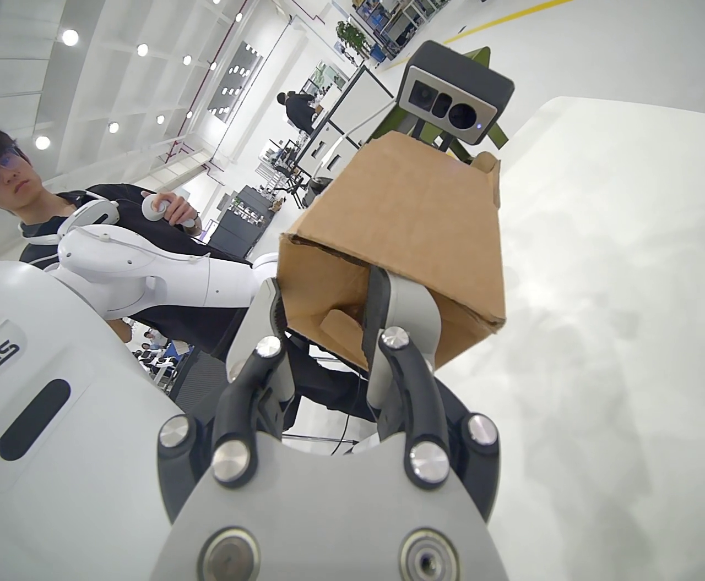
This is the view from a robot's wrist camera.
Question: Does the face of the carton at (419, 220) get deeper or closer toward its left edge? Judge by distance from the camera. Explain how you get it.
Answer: Normal (right, down, forward): (0.24, -0.52, -0.82)
Result: closer

